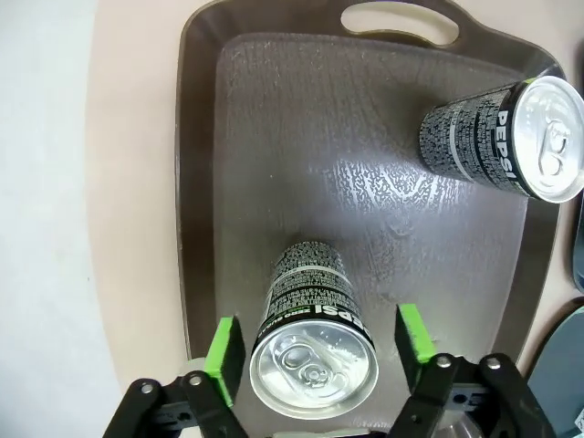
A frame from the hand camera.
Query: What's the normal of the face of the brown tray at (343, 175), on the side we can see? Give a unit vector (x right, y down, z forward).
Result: (-0.01, 0.22, -0.97)
